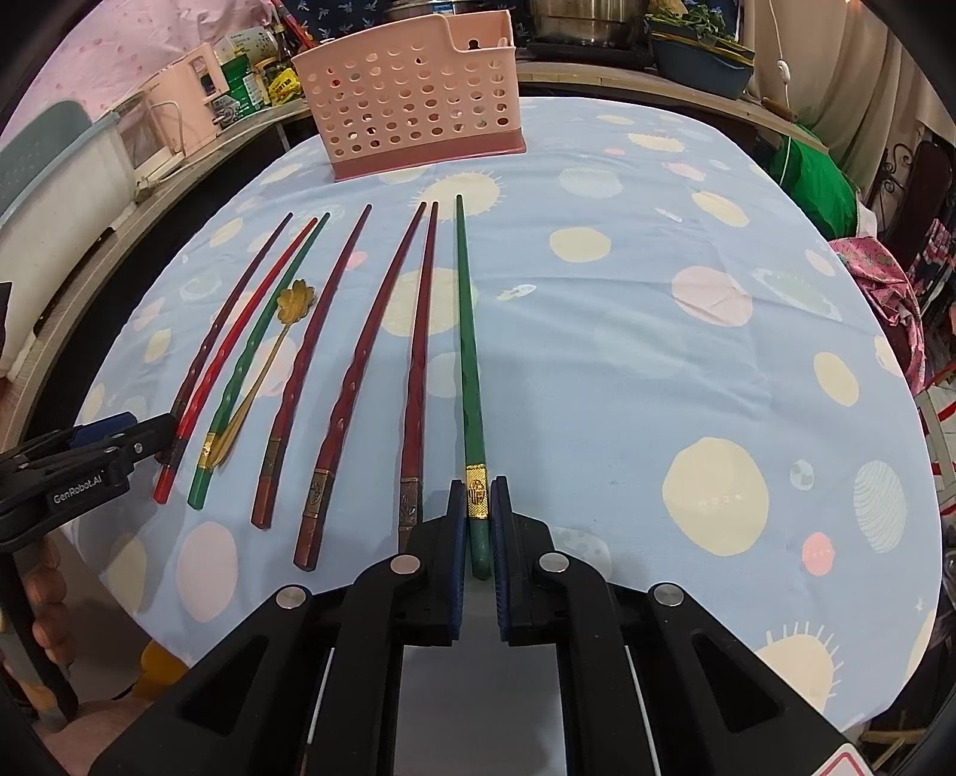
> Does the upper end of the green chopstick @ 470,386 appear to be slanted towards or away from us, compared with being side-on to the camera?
Away.
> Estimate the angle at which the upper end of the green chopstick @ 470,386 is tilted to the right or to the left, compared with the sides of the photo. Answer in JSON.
{"direction": "left", "degrees": 4}
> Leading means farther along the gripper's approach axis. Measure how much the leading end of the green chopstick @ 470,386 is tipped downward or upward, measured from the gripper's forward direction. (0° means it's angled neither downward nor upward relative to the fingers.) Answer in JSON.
{"direction": "up", "degrees": 43}
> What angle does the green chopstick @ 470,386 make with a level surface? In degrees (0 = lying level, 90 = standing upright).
1°.
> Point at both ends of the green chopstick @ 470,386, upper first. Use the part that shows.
459,194 and 483,579
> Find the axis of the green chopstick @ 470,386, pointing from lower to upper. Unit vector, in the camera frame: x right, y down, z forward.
[-0.06, -0.82, 0.57]
